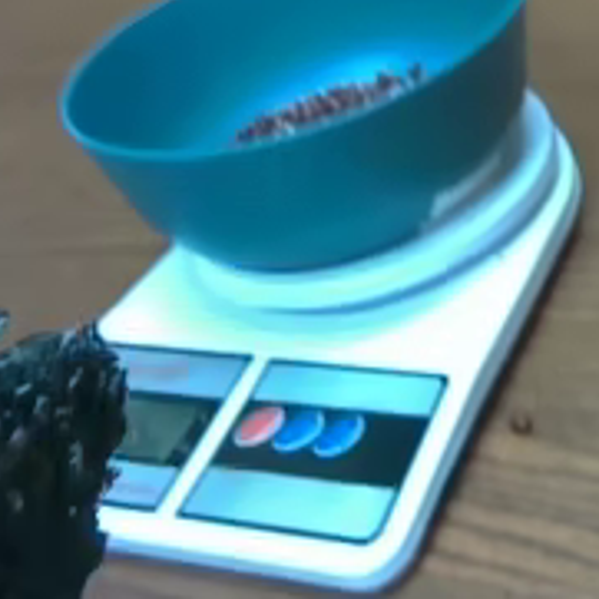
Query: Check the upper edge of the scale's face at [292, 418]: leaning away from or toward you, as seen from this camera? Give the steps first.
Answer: Normal (right, down, forward): x=-0.37, y=-0.67, z=-0.64
Result: away
